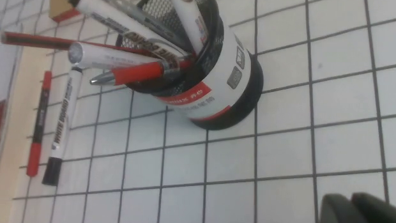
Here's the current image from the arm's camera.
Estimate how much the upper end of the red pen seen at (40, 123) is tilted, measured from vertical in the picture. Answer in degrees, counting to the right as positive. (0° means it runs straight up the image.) 9
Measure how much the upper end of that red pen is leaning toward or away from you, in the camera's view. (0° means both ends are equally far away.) 23° away from me.
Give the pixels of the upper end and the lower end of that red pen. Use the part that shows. (48, 71) and (31, 176)
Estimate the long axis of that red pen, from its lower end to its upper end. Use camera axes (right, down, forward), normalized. [0.00, -0.90, 0.45]
